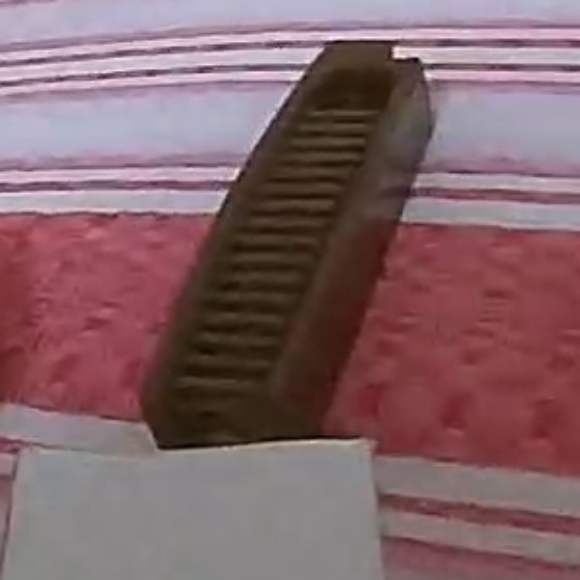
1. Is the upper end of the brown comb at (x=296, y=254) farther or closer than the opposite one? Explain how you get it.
Ends: upper (x=385, y=42); lower (x=206, y=467)
Axis, lower to upper (right, down, forward): (0.29, -0.69, 0.67)
Result: farther
